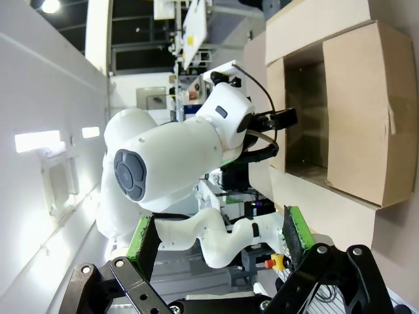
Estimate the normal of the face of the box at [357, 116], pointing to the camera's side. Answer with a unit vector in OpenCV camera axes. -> (-0.97, 0.08, -0.22)
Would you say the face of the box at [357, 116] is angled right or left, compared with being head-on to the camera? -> left
